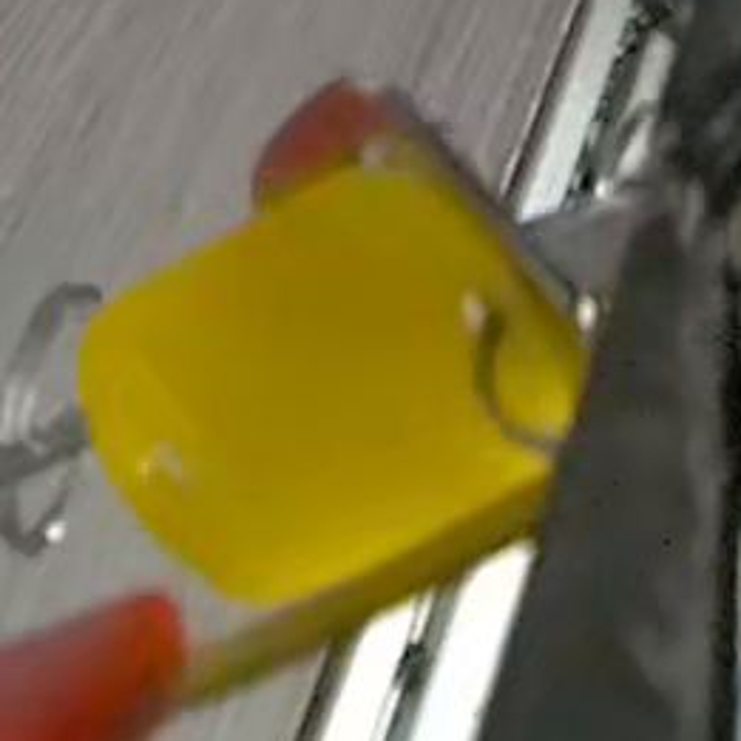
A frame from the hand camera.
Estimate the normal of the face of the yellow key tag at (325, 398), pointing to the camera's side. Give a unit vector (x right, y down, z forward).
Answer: [-0.59, 0.31, -0.74]
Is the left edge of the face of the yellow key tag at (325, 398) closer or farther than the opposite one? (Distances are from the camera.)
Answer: farther
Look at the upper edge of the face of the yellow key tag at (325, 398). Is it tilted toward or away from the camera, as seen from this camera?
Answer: toward
